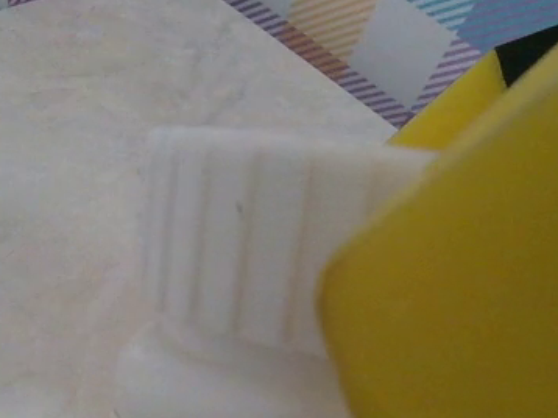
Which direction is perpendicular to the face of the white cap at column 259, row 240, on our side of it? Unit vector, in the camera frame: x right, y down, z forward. x=-0.54, y=0.04, z=-0.84
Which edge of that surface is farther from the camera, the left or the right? Left
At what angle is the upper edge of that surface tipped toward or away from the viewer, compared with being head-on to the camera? Toward by 6 degrees
